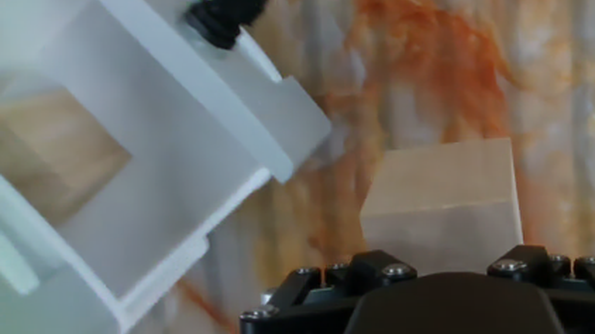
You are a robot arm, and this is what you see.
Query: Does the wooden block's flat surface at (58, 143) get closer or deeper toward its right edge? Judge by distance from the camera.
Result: deeper
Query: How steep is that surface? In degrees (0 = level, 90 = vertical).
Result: 88 deg
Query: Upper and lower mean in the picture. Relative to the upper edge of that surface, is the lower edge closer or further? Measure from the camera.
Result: closer
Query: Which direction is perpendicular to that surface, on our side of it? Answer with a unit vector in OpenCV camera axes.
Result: [0.67, -0.61, -0.42]
